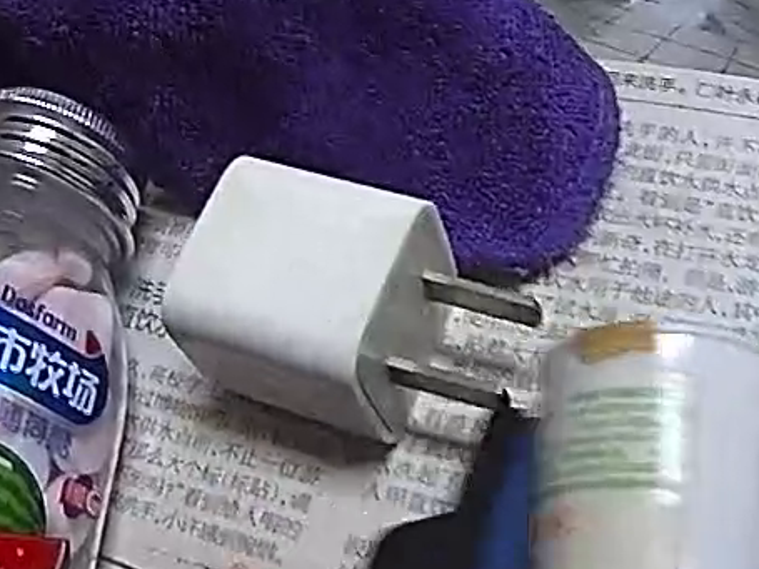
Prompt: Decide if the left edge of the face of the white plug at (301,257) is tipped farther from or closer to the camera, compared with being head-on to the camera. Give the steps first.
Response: Normal (right, down, forward): [-0.23, -0.45, -0.86]
Result: farther from the camera

